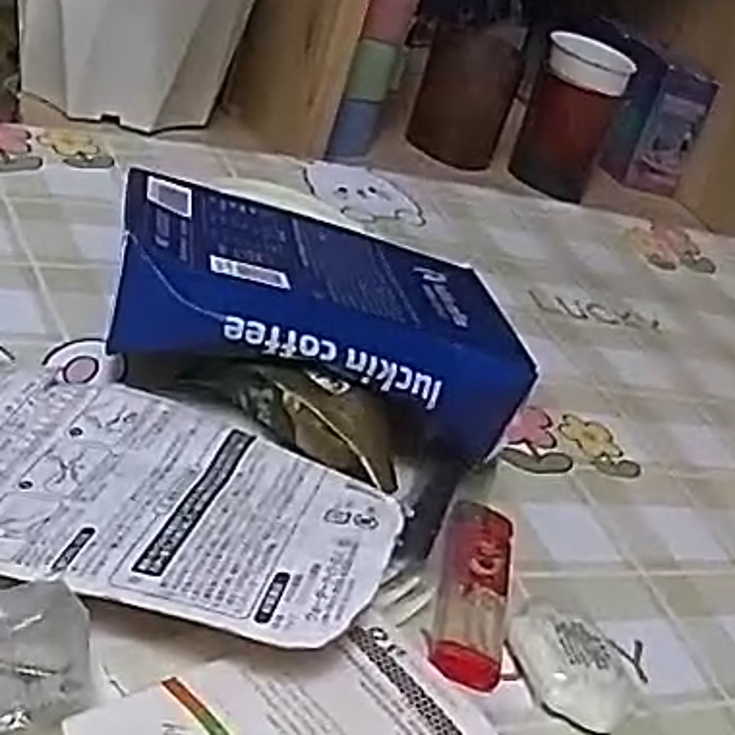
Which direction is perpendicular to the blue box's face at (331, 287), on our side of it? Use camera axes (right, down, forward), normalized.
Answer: [0.32, -0.88, -0.34]
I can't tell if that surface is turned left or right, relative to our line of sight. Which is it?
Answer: Right.
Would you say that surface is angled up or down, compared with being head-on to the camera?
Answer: Up.
